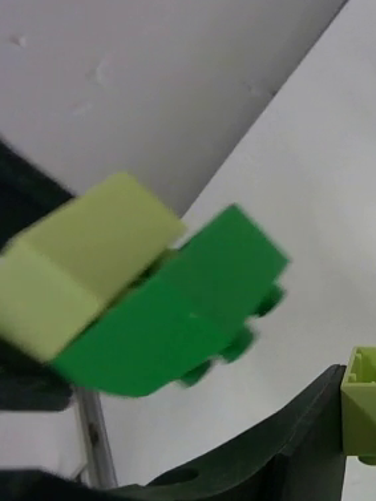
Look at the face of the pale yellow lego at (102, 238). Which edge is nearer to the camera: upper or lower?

The lower edge.

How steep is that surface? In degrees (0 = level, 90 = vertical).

81 deg.

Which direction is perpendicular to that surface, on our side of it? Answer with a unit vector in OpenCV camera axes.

[0.44, -0.49, -0.75]

